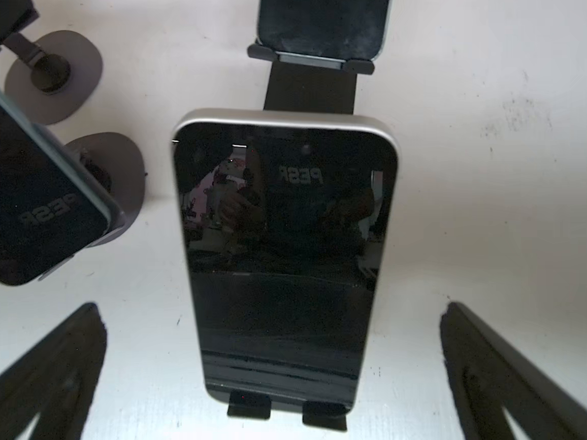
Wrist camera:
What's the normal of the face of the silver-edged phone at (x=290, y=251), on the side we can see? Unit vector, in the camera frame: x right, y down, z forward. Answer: [-0.05, 0.68, -0.73]
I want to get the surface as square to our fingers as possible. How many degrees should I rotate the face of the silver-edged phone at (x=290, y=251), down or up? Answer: Turn it up by 2°.
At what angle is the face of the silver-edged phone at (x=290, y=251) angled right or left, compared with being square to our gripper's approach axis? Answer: Left by 6°.
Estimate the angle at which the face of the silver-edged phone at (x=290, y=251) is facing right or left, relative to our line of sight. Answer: Left by 5°.
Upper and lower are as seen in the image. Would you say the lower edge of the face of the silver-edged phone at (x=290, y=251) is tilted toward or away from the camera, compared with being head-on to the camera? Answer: Away.
